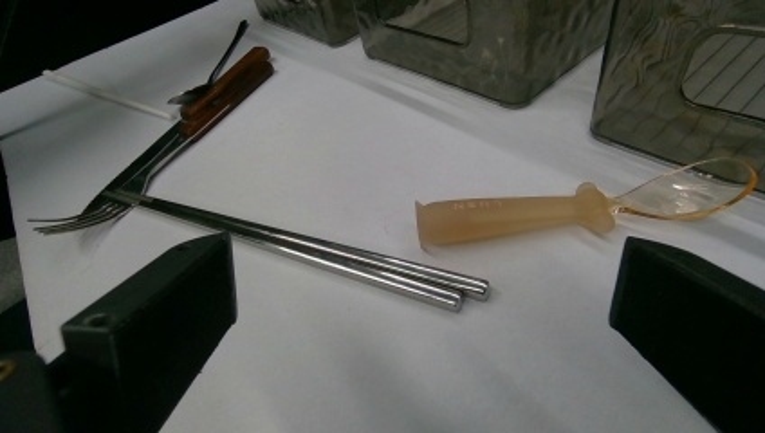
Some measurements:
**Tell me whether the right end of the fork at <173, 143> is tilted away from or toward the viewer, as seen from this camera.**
Away

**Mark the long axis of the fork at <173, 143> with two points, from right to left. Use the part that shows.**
<270, 54> and <61, 246>

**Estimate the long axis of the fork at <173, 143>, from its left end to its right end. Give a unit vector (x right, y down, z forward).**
(0.45, -0.74, 0.49)

